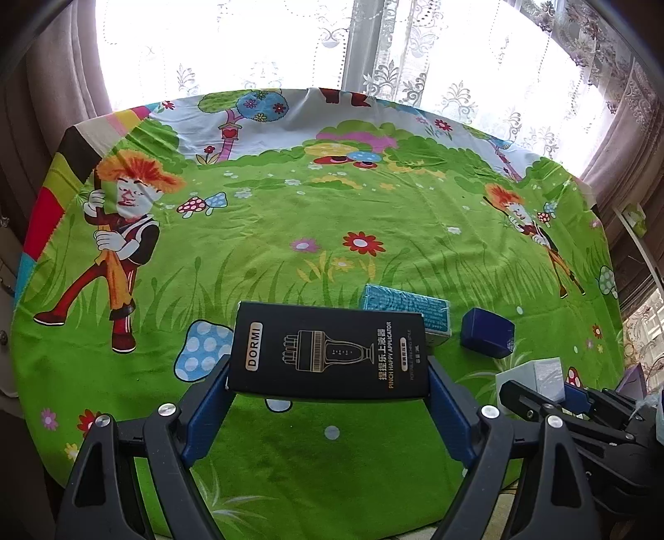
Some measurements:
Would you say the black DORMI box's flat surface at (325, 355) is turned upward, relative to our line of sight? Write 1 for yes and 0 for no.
1
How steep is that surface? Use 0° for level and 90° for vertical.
6 degrees
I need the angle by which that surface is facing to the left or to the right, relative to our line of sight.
6 degrees right
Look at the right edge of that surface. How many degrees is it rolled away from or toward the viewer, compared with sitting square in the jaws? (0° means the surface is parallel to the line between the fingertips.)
5 degrees away
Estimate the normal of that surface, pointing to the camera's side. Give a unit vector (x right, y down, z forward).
x=0.12, y=-0.53, z=-0.84
